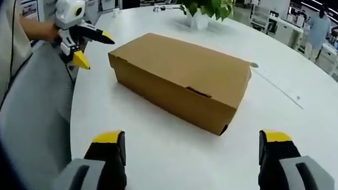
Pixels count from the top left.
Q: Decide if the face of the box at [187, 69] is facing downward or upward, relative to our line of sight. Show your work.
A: Normal (right, down, forward): (-0.03, -0.70, -0.72)
Result: up
